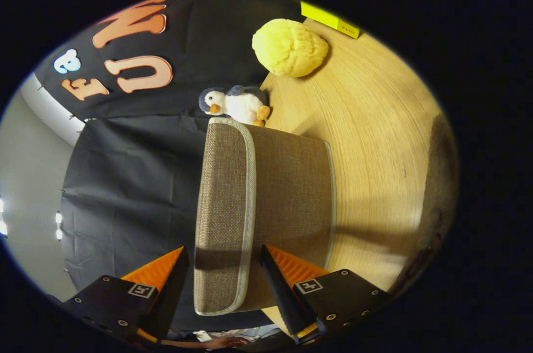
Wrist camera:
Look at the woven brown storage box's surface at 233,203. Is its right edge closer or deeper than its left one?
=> Deeper
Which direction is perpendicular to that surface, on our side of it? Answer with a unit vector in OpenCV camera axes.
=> x=0.52, y=-0.26, z=-0.81
